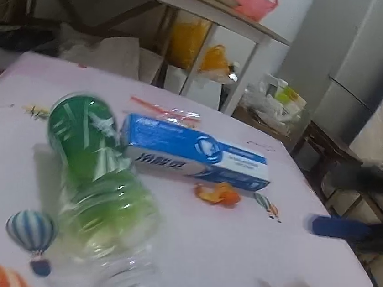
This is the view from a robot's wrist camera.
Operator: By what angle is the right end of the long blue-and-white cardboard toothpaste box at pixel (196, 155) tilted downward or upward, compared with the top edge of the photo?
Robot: Downward by 16 deg
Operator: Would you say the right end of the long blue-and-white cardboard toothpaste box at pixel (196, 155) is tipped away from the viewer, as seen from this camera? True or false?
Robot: True
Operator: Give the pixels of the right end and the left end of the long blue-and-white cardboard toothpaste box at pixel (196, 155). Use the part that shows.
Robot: (270, 179) and (120, 135)
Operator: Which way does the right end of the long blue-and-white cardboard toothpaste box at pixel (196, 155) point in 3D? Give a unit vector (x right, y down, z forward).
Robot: [0.87, 0.26, 0.43]
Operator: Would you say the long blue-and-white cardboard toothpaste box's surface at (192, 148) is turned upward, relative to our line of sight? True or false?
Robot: True
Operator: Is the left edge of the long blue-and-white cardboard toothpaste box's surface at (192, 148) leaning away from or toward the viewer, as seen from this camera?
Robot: Toward the viewer
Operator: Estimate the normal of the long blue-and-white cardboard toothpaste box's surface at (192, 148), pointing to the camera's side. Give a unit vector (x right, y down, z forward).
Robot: [0.49, -0.54, -0.68]
